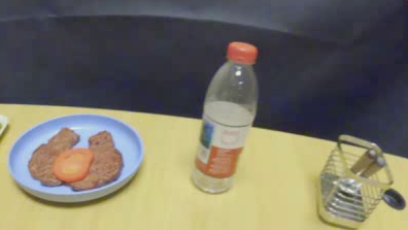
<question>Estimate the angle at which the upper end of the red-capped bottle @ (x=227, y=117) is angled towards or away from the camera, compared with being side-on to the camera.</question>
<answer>22 degrees towards.</answer>
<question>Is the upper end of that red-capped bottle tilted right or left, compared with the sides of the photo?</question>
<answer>Right.</answer>
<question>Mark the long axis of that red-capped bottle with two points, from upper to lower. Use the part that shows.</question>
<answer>(x=243, y=42) and (x=207, y=192)</answer>
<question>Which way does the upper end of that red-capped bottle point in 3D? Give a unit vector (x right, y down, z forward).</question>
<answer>(0.17, -0.92, -0.36)</answer>
